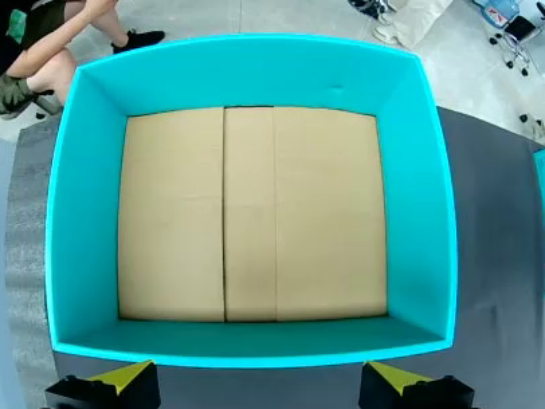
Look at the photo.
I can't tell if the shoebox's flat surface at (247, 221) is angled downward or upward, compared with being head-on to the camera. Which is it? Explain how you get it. Normal (right, down, forward): (0.05, -0.20, -0.98)
Result: Up
